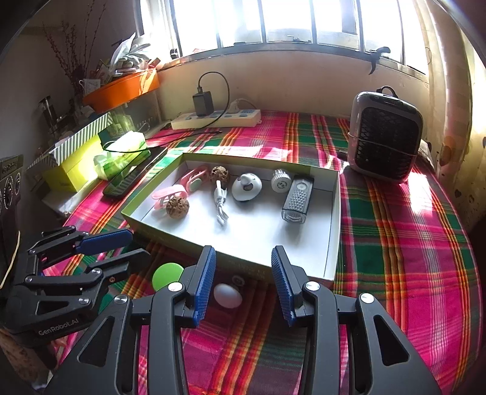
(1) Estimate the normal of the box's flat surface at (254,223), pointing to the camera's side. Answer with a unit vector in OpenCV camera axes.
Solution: x=-0.12, y=-0.72, z=-0.68
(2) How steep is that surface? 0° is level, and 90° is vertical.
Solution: 1 deg
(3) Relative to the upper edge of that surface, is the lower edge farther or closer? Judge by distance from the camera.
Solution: Closer
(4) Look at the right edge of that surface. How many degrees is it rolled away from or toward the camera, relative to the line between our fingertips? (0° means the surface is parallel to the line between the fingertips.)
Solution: 7 deg toward
